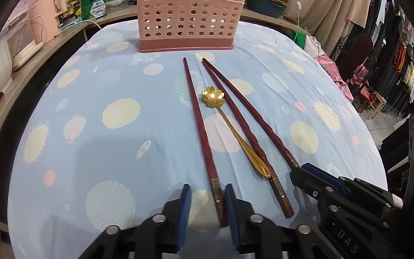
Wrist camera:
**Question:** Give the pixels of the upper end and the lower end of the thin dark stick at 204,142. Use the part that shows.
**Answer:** 184,57 and 225,226

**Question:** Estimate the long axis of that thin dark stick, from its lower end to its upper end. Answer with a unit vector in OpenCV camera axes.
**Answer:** (-0.21, -0.79, 0.57)

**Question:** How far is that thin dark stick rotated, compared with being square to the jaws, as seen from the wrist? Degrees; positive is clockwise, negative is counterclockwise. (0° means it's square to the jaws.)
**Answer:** -17

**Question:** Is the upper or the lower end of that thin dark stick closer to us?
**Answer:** The lower end

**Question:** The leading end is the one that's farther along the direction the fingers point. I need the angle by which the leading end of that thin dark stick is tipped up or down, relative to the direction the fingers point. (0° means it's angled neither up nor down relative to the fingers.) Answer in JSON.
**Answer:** {"direction": "up", "degrees": 45}

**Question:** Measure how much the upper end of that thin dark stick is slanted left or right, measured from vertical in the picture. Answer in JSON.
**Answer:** {"direction": "left", "degrees": 14}

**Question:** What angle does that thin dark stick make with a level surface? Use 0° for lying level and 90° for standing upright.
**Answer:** 0 degrees

